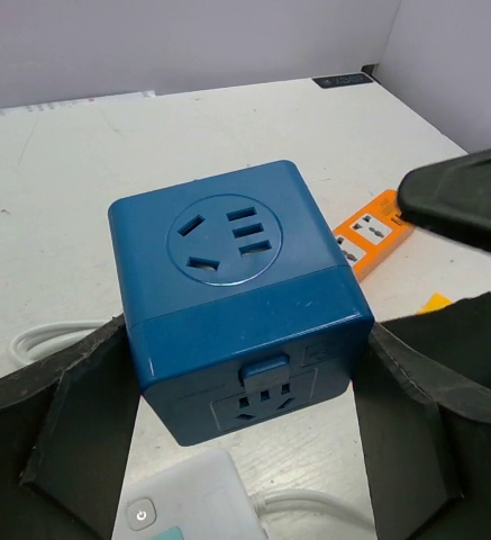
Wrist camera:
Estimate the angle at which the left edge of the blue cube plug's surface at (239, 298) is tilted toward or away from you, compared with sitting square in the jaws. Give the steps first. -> Normal (right, down, forward): x=-0.08, y=-0.53, z=-0.85
Line between the fingertips: x=1.00, y=0.00, z=-0.06
Result: 2 deg away
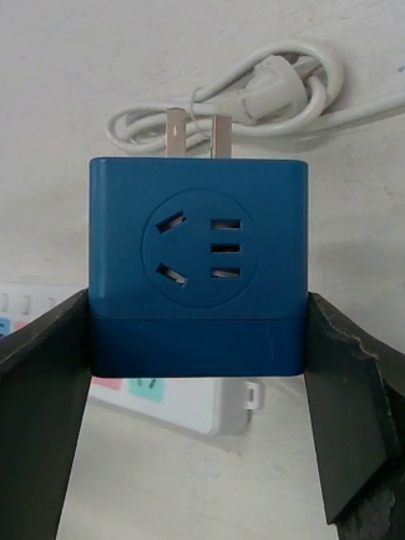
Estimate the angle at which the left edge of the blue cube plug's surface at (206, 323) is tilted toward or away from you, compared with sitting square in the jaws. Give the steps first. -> Normal (right, down, forward): x=0.06, y=0.07, z=-1.00
Line between the fingertips: x=1.00, y=0.01, z=-0.04
Result: 6 deg toward
